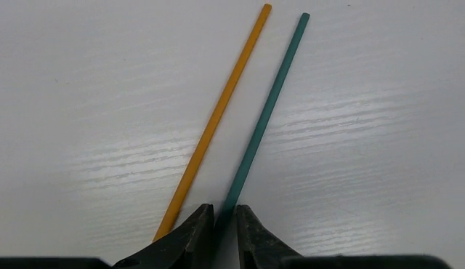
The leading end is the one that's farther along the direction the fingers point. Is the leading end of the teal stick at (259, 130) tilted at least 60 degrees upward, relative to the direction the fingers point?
No
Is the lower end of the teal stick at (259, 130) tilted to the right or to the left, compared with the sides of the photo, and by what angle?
Left by 22 degrees
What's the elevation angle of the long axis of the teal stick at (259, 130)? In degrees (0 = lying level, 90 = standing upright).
0 degrees
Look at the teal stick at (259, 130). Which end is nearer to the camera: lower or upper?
Lower
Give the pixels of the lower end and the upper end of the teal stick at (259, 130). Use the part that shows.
(217, 232) and (306, 13)
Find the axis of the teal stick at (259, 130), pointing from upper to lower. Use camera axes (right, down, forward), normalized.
x=-0.37, y=0.92, z=-0.11
